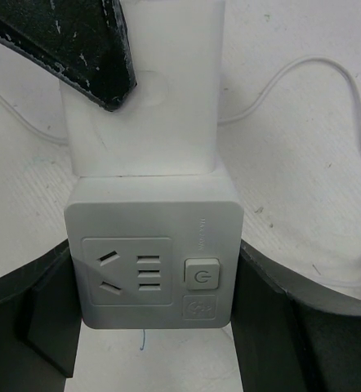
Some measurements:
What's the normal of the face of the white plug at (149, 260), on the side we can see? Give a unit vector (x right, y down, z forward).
(0.06, 0.38, -0.92)
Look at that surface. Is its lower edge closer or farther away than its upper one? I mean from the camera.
farther away
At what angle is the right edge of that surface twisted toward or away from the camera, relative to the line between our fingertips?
0°
